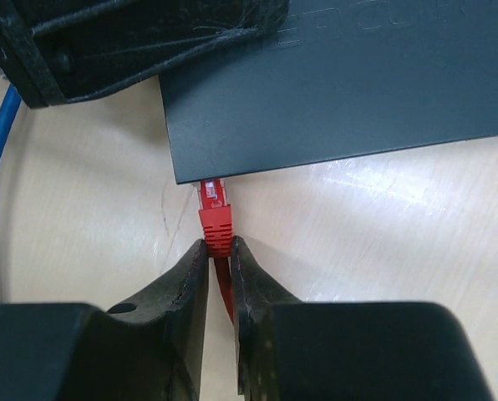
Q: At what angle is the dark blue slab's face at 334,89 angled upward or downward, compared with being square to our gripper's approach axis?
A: Upward by 45°
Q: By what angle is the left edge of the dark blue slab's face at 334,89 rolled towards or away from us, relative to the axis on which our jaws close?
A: Away from us by 4°
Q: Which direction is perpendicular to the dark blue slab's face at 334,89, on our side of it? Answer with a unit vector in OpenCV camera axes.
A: x=-0.02, y=0.09, z=-1.00
